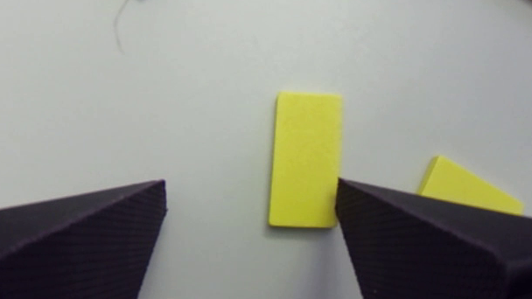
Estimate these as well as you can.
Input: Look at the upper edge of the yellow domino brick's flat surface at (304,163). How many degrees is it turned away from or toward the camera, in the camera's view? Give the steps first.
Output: Normal (right, down, forward): (0.02, -0.09, -1.00)
Result: 3 degrees away.
